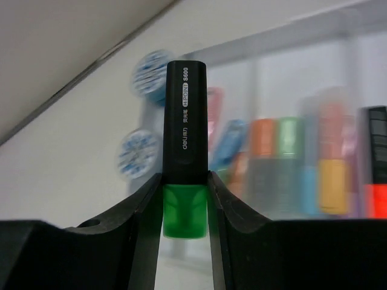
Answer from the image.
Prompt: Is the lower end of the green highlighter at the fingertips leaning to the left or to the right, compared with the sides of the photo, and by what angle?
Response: to the left by 1 deg

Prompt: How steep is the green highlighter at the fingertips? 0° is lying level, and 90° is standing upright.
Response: 4 deg

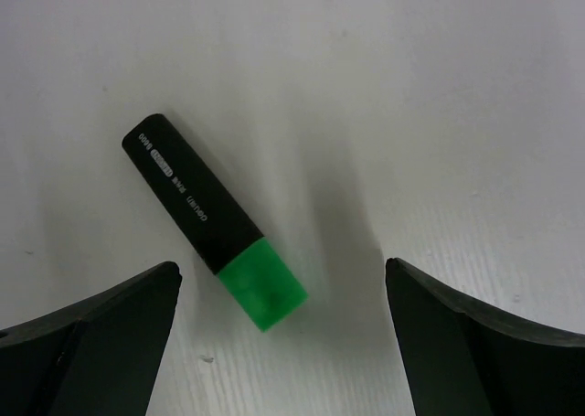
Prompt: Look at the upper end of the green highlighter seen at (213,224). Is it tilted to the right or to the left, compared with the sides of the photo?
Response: to the left

